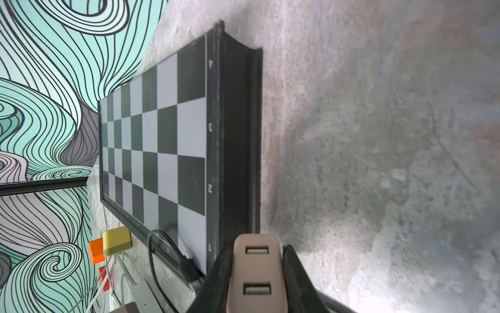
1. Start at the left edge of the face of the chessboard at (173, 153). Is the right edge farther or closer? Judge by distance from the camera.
closer
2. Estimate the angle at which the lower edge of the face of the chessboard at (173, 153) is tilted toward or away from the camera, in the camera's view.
4° away
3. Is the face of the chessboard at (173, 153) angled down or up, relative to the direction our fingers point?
up
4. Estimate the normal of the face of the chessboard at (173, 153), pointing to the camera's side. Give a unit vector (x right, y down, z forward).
(-0.64, 0.04, -0.77)
